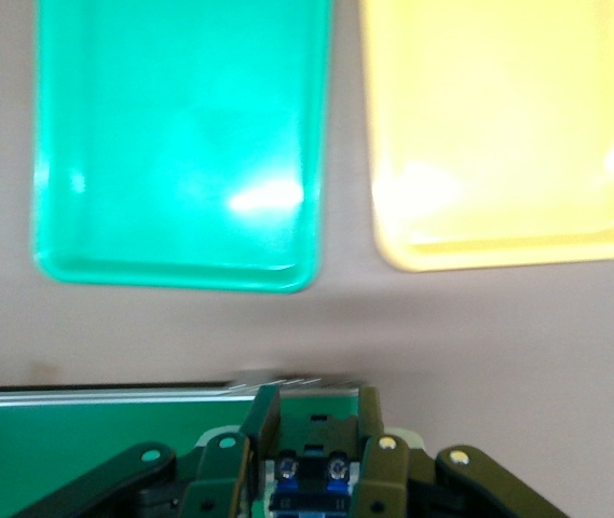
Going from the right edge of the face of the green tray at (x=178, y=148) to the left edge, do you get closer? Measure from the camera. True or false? false
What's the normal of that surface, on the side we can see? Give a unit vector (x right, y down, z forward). x=-0.07, y=0.04, z=-1.00
